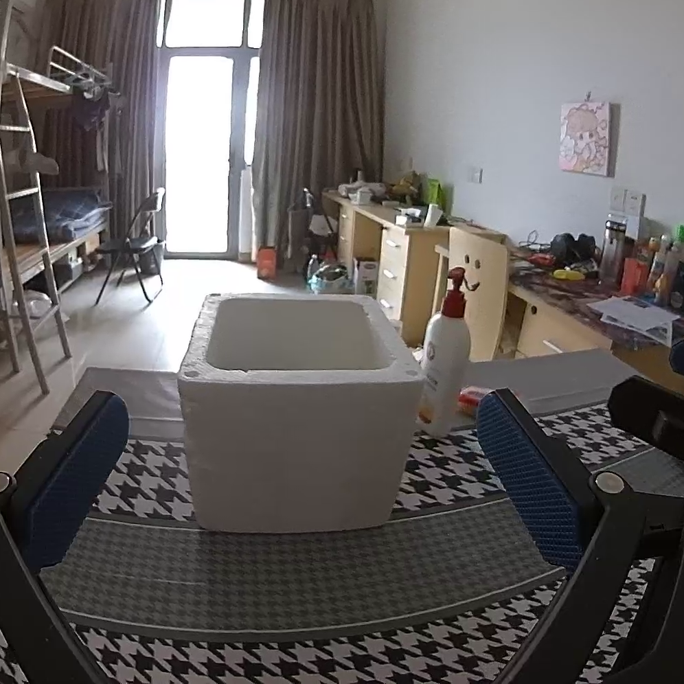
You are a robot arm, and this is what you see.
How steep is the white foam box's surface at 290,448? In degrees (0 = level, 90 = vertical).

89 degrees.

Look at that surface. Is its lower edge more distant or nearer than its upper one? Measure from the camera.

More distant.

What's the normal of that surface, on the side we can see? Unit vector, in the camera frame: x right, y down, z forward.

x=0.18, y=0.44, z=-0.88

